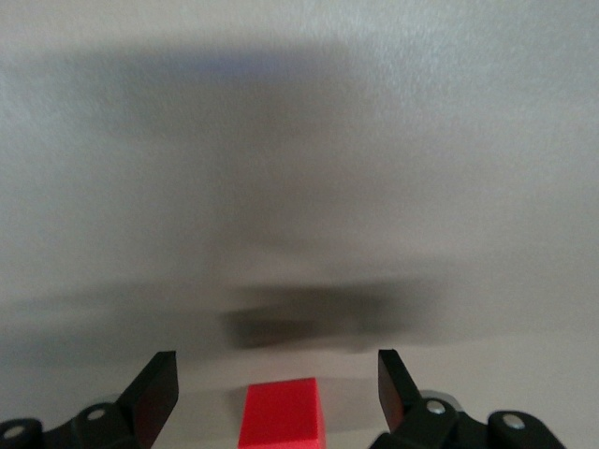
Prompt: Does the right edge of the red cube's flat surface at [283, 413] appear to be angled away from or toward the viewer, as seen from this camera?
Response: Toward.

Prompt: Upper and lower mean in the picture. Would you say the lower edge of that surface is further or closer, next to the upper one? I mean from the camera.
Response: Closer.

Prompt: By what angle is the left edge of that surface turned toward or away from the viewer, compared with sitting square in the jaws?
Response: 8 degrees away.

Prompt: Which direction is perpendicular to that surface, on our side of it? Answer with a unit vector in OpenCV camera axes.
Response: [-0.15, -0.88, -0.45]

